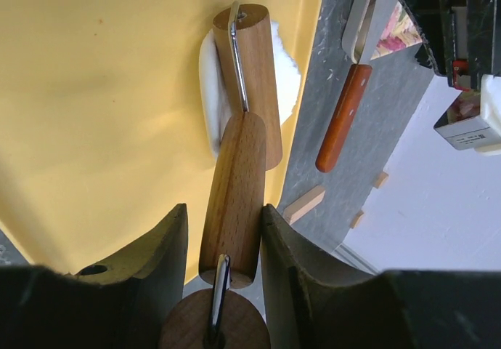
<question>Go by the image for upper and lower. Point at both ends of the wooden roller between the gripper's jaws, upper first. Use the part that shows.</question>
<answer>[248, 112] and [224, 286]</answer>
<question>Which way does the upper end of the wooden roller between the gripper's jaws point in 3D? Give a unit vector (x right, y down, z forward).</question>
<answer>[0.08, -0.75, 0.65]</answer>
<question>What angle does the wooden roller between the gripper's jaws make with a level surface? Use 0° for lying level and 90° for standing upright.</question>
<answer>41 degrees</answer>
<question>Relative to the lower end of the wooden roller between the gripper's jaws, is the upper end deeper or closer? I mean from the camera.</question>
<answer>deeper</answer>
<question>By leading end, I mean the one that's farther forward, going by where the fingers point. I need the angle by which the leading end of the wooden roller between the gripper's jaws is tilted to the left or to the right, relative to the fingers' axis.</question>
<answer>right by 8 degrees</answer>
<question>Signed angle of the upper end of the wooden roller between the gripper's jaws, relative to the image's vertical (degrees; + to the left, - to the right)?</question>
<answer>-8</answer>
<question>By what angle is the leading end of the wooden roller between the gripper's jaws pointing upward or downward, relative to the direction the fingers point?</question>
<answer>down by 1 degree</answer>
